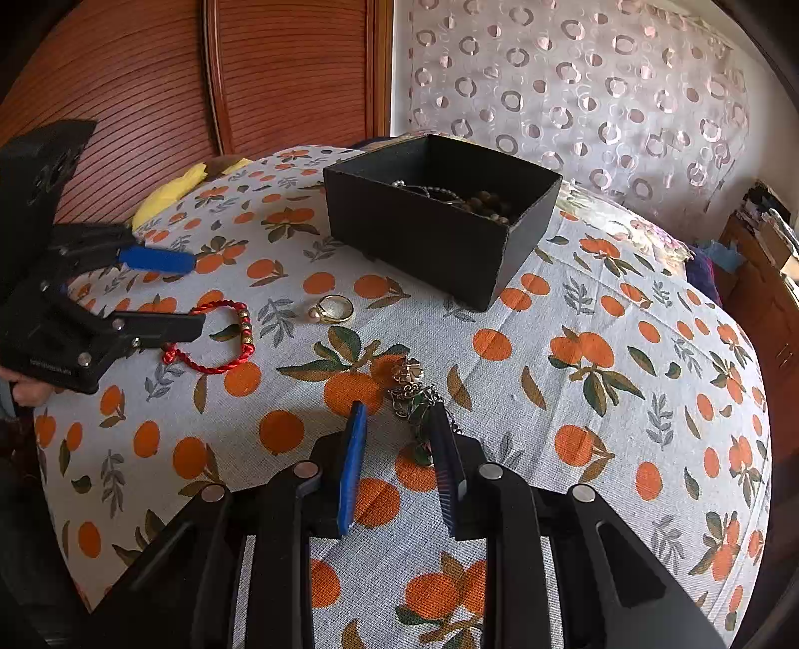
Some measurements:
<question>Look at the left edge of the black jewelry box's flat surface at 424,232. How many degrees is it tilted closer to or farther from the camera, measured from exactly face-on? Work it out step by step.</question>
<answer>Normal (right, down, forward): x=-0.61, y=0.60, z=-0.52
Result: Farther by 38 degrees</answer>
